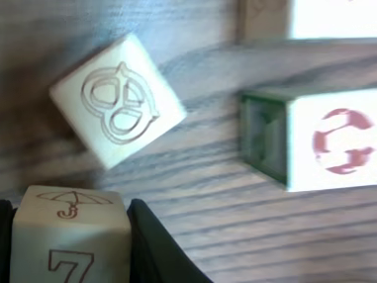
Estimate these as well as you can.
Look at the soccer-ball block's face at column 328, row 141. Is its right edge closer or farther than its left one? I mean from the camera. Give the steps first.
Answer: Normal (right, down, forward): [0.34, 0.25, -0.91]
Result: farther
